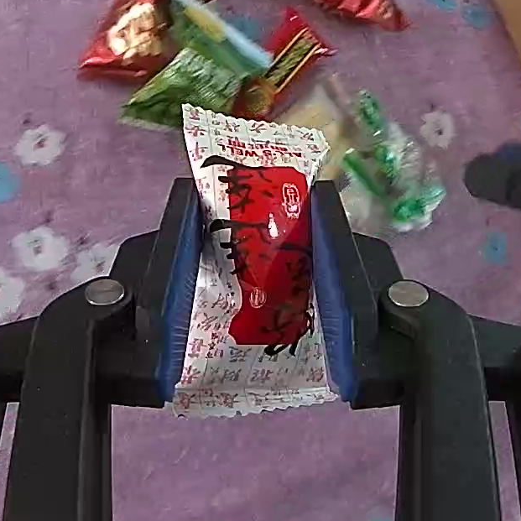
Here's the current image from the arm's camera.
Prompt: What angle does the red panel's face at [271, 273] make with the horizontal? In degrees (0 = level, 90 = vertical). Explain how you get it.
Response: Normal (right, down, forward): (0.16, 0.09, -0.98)
Up: (0.31, -0.16, -0.94)
Result: 17°

